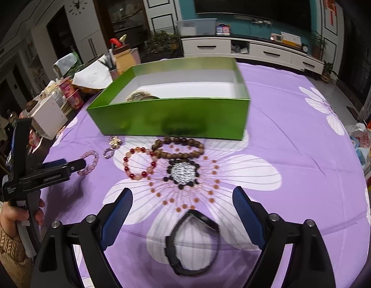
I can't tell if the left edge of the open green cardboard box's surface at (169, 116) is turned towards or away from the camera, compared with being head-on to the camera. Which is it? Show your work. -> Normal (right, down, forward): x=-0.17, y=0.77, z=-0.61
Result: Away from the camera
